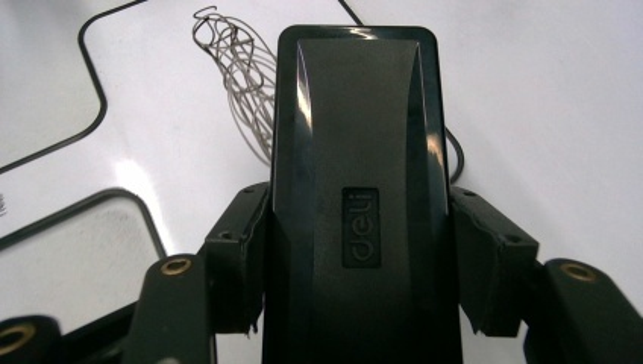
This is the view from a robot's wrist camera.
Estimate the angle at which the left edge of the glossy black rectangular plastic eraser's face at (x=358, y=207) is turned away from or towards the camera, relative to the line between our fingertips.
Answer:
2° away from the camera.
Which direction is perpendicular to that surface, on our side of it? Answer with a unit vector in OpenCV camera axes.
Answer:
x=-0.03, y=-0.20, z=-0.98
